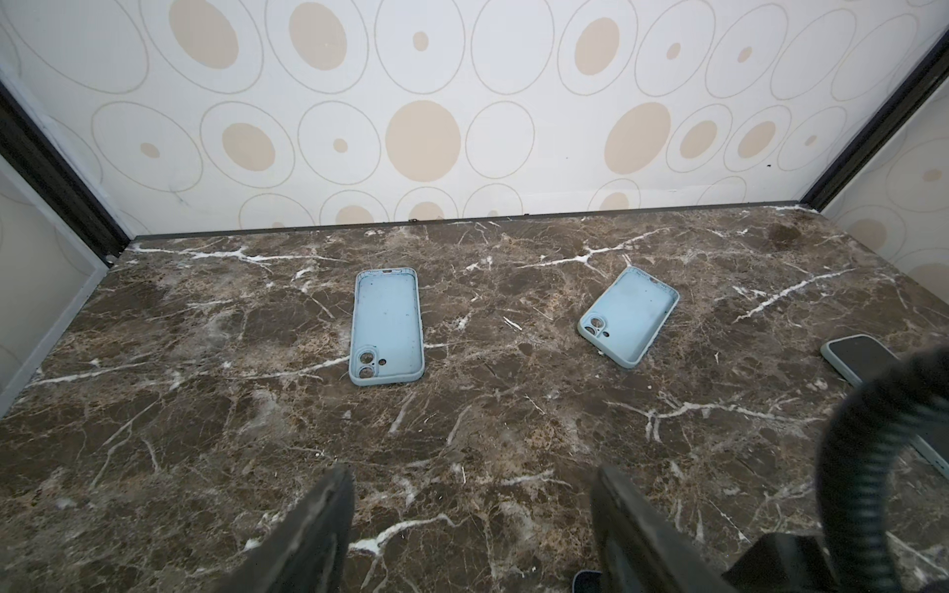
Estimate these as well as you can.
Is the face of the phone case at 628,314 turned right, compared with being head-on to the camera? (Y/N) Y
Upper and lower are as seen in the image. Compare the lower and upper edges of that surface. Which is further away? upper
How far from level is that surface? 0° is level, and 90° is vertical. 0 degrees
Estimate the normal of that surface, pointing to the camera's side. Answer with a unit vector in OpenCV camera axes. (0.07, -0.67, -0.74)
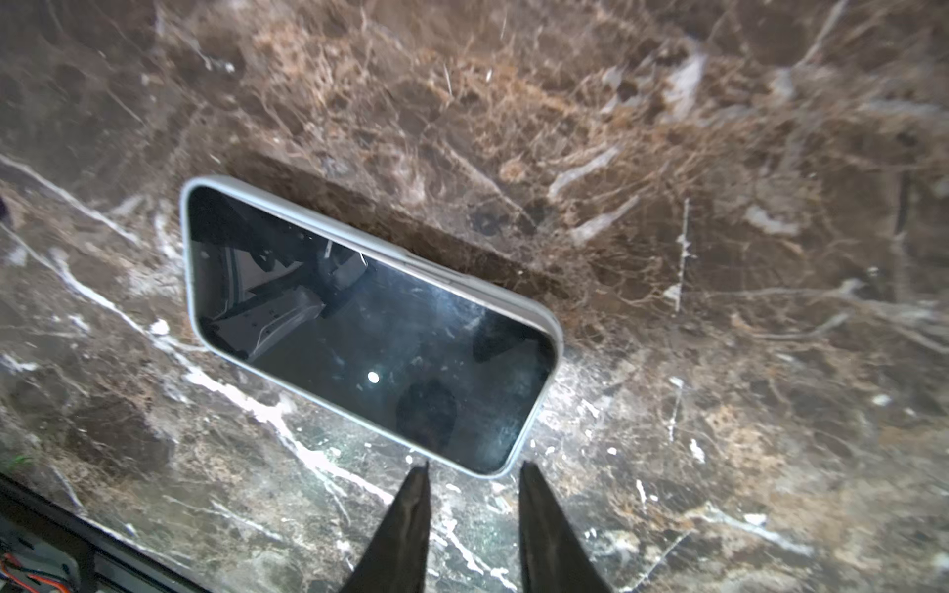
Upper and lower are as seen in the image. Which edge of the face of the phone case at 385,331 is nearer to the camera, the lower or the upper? upper
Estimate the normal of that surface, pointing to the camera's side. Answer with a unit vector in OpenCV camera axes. (-0.24, 0.37, -0.90)
